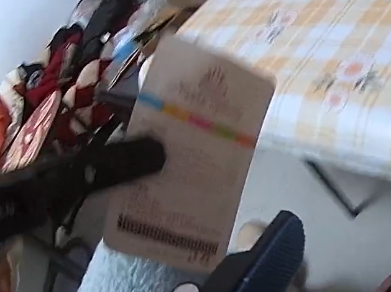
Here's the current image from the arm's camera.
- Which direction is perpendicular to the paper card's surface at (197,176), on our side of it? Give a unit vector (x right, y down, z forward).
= x=0.22, y=0.10, z=-0.97
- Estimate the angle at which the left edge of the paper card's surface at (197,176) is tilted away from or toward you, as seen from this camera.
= 14° toward me
